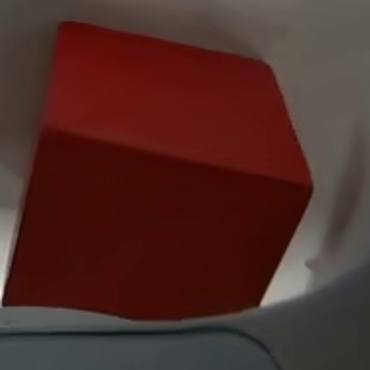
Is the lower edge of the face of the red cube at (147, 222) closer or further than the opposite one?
further
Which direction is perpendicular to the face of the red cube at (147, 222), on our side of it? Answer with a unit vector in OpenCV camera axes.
[0.09, 0.50, -0.86]
